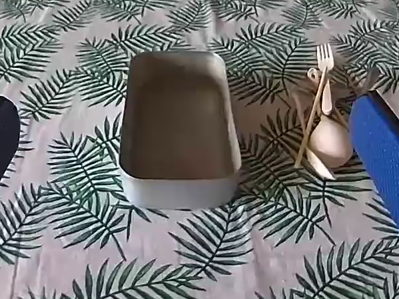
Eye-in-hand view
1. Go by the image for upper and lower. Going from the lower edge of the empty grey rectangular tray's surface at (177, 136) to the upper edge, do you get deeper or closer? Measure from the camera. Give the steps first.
Normal (right, down, forward): [0.05, -0.63, -0.77]
Result: deeper
